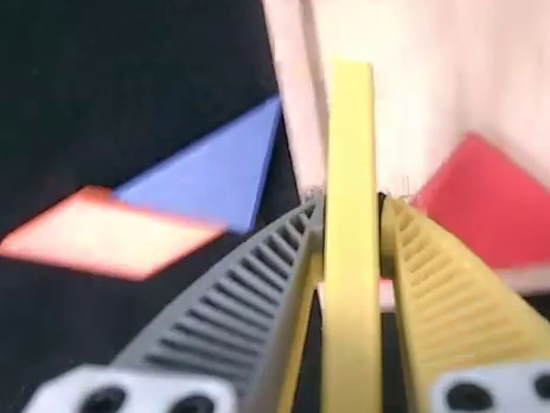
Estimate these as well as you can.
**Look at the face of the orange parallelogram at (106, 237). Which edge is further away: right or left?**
the left edge

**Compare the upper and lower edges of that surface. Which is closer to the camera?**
the upper edge

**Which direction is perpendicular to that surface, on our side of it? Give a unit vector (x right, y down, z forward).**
x=-0.19, y=0.63, z=-0.76

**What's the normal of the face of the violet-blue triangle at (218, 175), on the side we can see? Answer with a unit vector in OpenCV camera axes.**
x=-0.17, y=0.40, z=-0.90

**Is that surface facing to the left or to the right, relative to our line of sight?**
to the left

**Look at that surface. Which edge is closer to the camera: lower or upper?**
the upper edge

